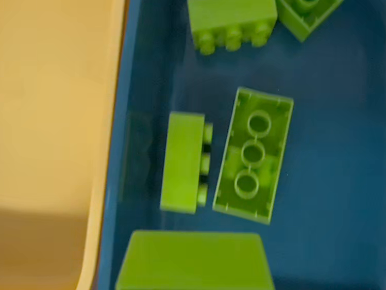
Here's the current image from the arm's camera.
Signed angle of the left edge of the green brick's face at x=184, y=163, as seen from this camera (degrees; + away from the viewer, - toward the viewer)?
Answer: 3
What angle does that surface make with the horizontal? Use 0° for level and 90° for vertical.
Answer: 2 deg
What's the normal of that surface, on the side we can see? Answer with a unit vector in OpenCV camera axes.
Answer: (-0.02, -0.03, -1.00)
